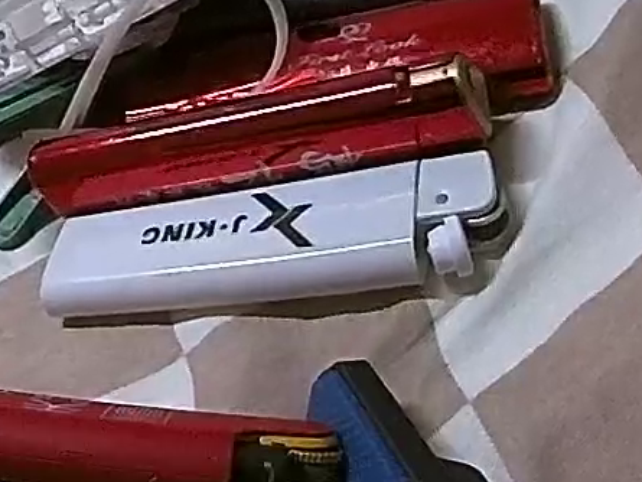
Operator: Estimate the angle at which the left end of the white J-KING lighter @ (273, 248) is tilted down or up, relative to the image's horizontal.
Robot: down by 9°
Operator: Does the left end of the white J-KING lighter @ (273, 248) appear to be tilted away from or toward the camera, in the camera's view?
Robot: away from the camera
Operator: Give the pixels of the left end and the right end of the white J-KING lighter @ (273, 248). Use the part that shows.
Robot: (38, 280) and (505, 209)
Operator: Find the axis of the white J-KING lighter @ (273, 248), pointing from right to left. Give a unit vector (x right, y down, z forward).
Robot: (-0.94, 0.14, 0.30)
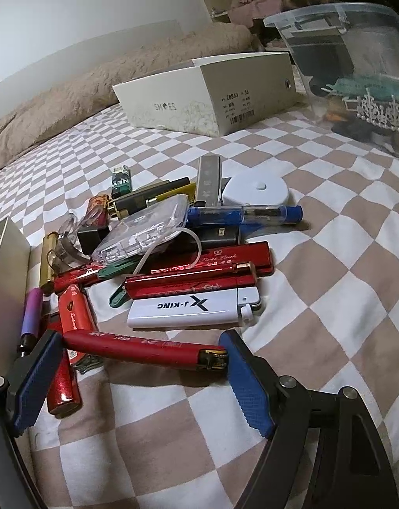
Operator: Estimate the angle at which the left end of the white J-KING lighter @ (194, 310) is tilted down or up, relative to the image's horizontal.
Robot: down by 7°
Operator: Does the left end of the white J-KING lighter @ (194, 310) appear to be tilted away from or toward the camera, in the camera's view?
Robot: away from the camera
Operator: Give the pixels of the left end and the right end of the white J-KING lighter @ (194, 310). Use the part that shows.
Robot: (126, 317) and (261, 300)
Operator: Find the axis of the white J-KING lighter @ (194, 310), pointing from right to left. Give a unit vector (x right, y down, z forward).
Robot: (-0.96, 0.19, 0.19)
